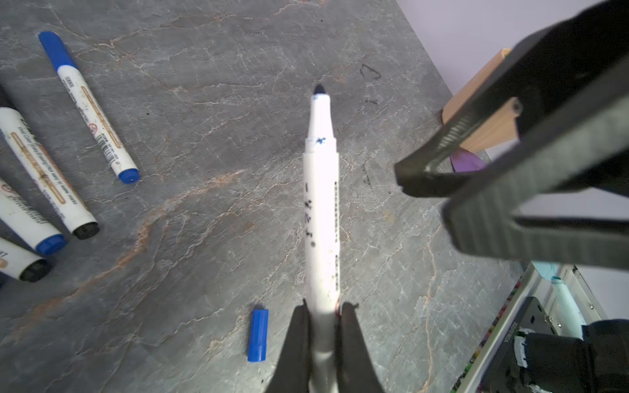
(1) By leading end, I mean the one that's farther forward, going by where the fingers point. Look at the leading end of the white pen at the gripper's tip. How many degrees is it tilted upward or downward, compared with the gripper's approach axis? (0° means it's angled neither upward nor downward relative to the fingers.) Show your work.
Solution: Ends: upper (319, 84); lower (325, 392)
Axis, lower to upper (right, down, forward): [-0.02, -0.99, -0.10]
Fingers: [0.00, -0.46, 0.89]
Result: 69° up
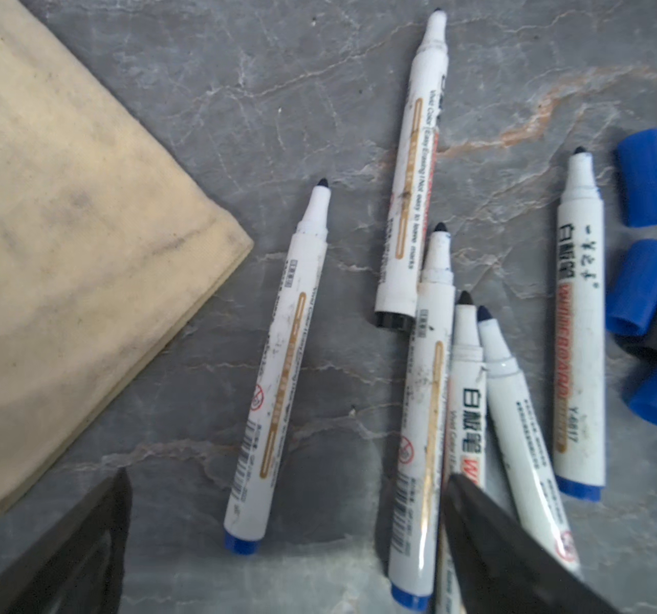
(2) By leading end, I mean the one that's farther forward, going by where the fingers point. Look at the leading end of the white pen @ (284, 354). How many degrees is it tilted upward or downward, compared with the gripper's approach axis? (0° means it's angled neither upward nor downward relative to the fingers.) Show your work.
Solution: Ends: upper (323, 178); lower (239, 553)
Axis, lower to upper (right, down, forward): [0.22, -0.97, 0.09]
Fingers: [-0.14, -0.46, 0.88]
Result: 59° up
